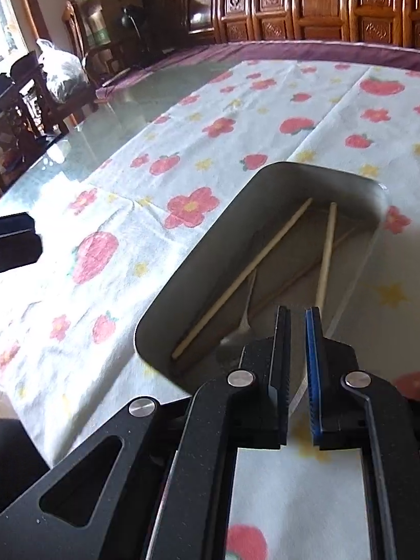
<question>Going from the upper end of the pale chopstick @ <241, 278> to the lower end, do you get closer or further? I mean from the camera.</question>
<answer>Closer.</answer>
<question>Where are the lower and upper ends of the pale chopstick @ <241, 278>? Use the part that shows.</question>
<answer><171, 358> and <312, 198></answer>
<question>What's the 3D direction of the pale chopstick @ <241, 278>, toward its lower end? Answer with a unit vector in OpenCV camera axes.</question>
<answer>(-0.67, 0.72, -0.19)</answer>
